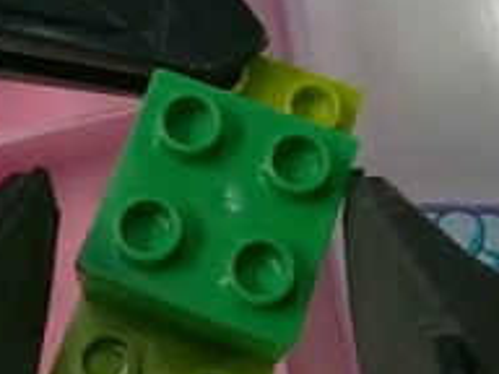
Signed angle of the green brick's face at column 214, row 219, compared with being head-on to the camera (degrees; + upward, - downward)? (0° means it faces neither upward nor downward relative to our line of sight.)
9
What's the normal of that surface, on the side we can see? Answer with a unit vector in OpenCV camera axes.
x=0.03, y=-0.19, z=-0.98
